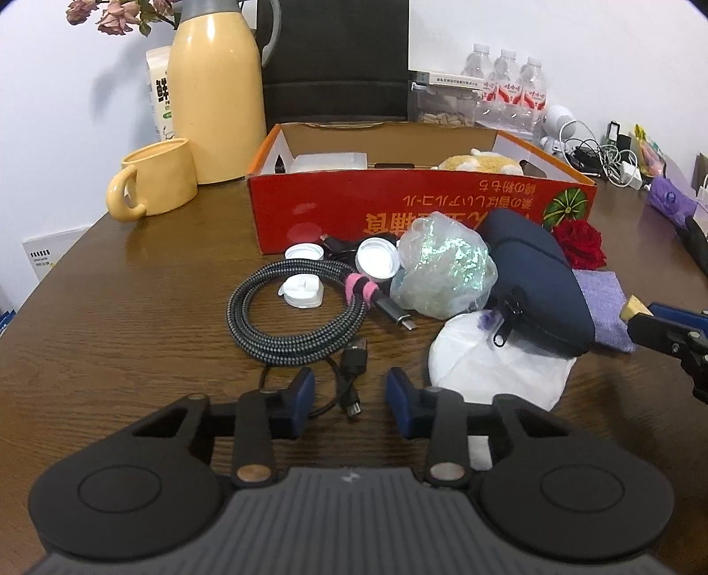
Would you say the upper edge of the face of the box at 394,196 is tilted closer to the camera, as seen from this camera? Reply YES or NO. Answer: YES
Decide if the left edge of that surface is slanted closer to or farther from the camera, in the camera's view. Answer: closer
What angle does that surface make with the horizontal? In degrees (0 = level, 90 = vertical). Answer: 87 deg
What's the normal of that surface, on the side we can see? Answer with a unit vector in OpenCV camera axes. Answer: (0.11, 0.65, -0.75)
